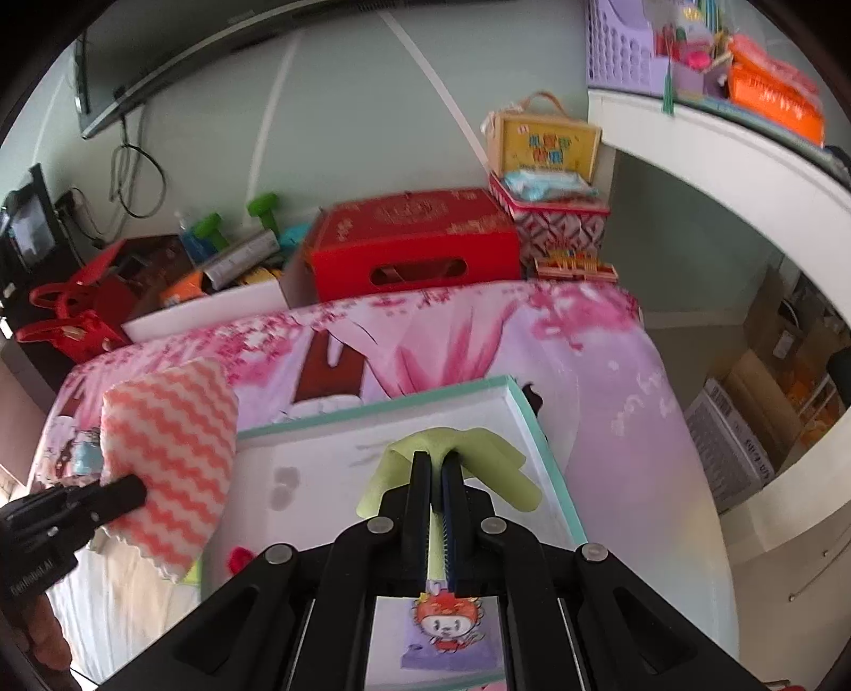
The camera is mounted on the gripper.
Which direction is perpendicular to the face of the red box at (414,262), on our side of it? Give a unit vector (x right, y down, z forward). x=0.07, y=0.42, z=-0.90
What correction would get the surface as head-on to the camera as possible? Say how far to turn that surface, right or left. turn it 2° left
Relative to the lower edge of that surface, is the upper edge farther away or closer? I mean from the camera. closer
